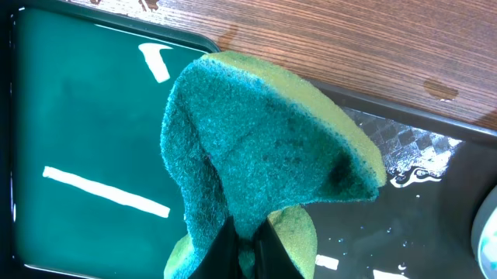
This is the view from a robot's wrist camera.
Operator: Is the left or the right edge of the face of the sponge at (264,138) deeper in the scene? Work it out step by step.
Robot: Normal (right, down, forward): (-0.25, 0.26, -0.93)
Result: Left
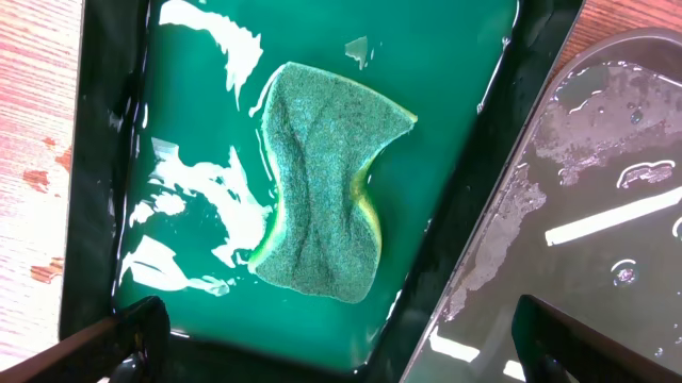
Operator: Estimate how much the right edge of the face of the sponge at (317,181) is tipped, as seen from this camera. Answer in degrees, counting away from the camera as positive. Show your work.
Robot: Normal (right, down, forward): (-0.02, 0.30, -0.95)
Result: -5
